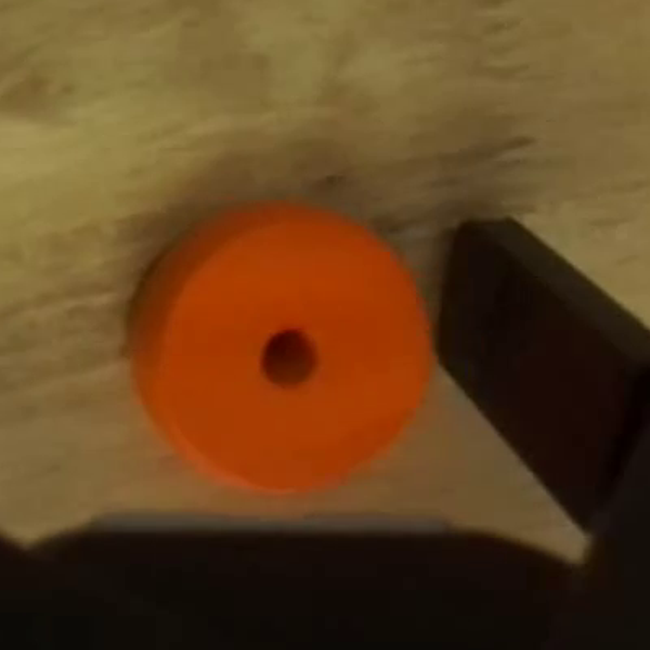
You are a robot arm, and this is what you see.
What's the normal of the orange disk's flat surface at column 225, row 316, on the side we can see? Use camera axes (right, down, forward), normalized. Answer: x=0.41, y=0.30, z=-0.86
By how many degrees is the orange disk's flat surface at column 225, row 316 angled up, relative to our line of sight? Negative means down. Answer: -19
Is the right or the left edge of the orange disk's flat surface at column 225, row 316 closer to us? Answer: The left edge
